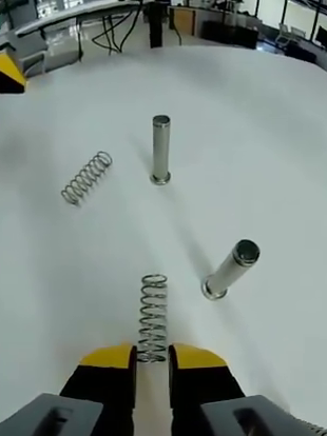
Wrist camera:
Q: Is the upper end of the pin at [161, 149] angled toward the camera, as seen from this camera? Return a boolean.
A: true
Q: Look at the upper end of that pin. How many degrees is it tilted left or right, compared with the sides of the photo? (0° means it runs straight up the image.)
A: right by 1 degree
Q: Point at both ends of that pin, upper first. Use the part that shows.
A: [161, 115] and [160, 184]
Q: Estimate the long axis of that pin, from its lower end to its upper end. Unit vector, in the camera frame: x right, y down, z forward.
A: [0.04, -0.53, -0.85]
